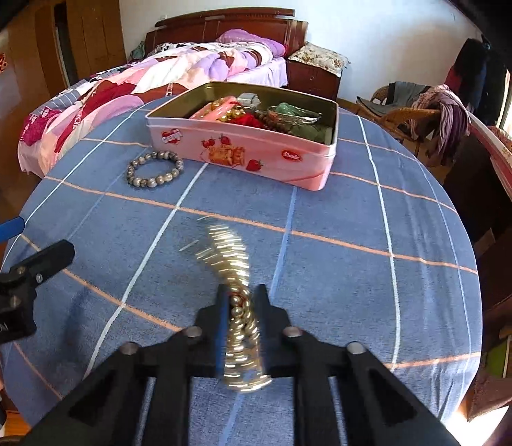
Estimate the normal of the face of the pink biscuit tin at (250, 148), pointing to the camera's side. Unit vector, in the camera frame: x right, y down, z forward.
[-0.34, 0.69, -0.64]

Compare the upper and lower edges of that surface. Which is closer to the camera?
The upper edge.

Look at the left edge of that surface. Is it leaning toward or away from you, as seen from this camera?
Away from me.

